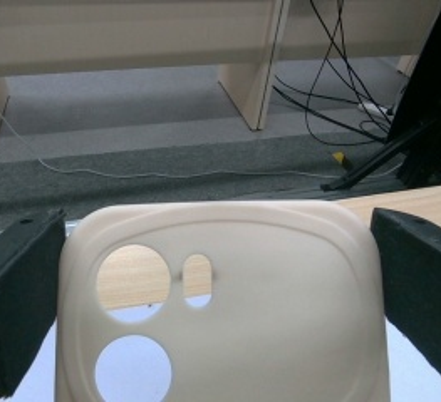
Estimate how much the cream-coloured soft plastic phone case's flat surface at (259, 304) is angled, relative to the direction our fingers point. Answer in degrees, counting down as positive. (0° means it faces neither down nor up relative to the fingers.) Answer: -18
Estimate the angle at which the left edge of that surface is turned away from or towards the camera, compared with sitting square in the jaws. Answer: 0°
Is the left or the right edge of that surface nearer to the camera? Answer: left
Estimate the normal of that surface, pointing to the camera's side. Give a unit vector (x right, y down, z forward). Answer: [0.09, -0.01, -1.00]
